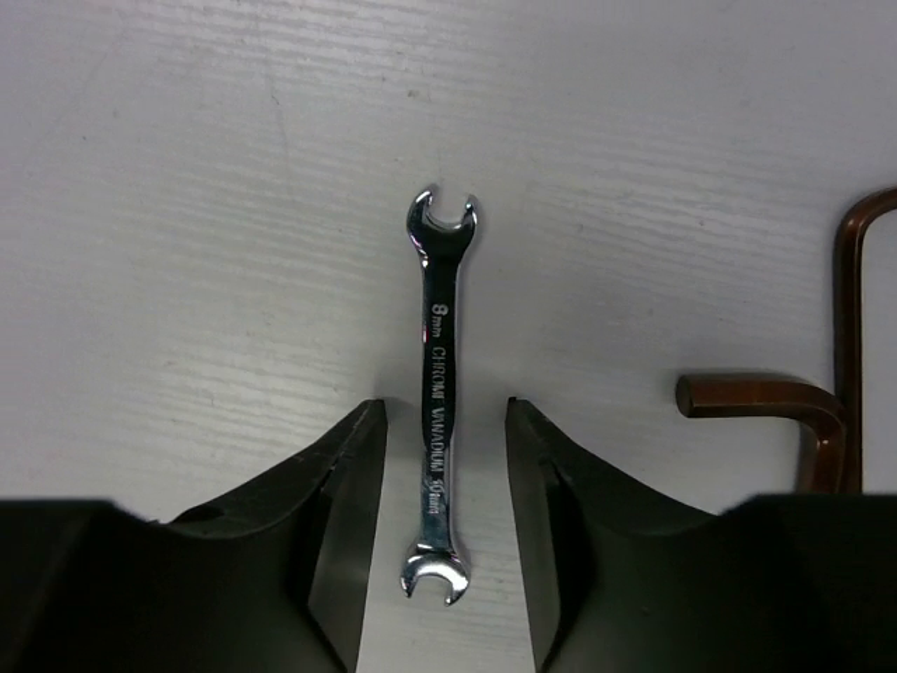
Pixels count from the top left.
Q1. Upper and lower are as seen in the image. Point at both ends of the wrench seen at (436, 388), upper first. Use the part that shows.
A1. (439, 185) and (434, 604)

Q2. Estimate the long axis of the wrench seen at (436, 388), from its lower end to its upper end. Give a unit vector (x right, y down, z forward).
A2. (0.02, -0.95, -0.30)

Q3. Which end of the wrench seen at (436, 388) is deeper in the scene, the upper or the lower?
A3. the lower end

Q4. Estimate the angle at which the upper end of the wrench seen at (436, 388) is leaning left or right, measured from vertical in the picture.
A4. right by 1°

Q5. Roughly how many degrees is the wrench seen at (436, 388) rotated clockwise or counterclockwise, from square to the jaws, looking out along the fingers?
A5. clockwise by 2°

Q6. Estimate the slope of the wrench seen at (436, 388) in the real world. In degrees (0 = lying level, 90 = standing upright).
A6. 0°

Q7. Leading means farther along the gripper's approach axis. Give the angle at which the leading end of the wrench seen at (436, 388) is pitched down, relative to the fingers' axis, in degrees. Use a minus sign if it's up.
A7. -59

